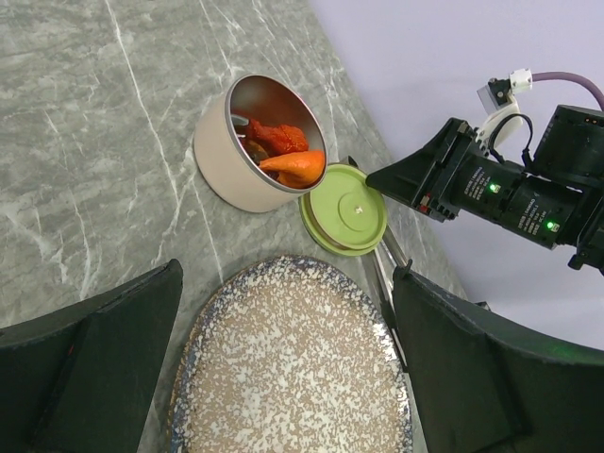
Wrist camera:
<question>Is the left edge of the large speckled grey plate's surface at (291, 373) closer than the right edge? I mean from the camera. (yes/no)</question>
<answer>yes</answer>
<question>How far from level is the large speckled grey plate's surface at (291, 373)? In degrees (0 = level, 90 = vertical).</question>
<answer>2 deg</answer>
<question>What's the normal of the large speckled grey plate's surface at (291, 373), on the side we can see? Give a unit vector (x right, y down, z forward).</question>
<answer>(0.68, -0.31, -0.66)</answer>
